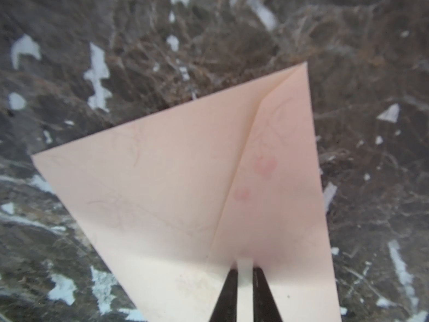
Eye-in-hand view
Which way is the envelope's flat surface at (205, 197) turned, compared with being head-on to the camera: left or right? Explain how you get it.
Normal (right, down, forward): [-0.17, 0.38, -0.91]
Result: left

